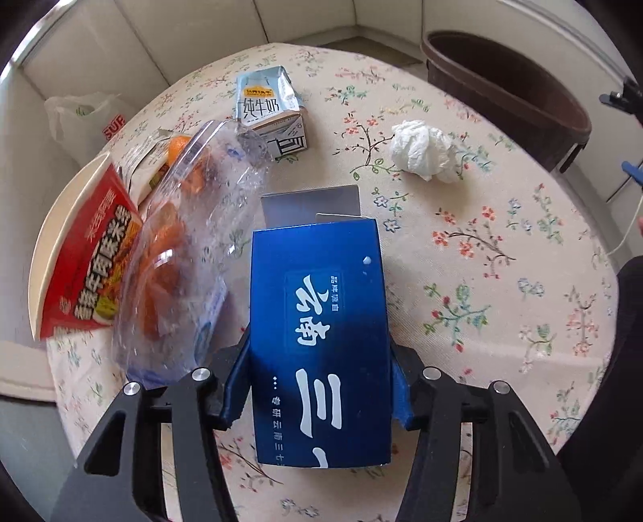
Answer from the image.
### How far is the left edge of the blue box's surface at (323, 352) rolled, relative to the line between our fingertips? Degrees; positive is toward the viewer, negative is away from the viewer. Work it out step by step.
Normal (right, down, forward): x=-0.12, y=-0.32, z=-0.94
Line between the fingertips: x=1.00, y=0.01, z=0.03
Result: -9

